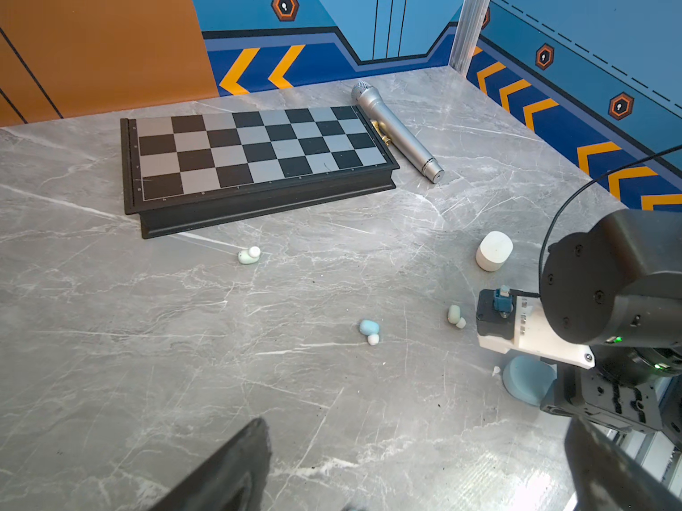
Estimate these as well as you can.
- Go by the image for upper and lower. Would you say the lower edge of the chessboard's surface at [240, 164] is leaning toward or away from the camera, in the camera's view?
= Toward
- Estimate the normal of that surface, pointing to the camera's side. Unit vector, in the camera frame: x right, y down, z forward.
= [0.02, -0.60, -0.80]
